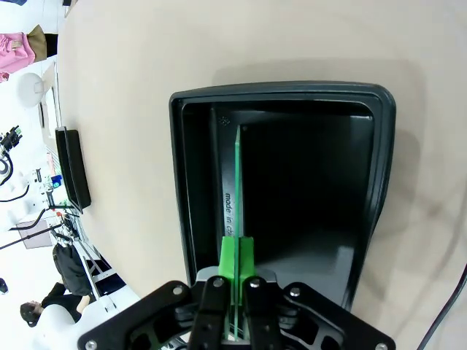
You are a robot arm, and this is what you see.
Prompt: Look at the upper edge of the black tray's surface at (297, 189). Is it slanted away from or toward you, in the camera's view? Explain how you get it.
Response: Normal (right, down, forward): [-0.66, 0.24, -0.71]
Result: Toward me

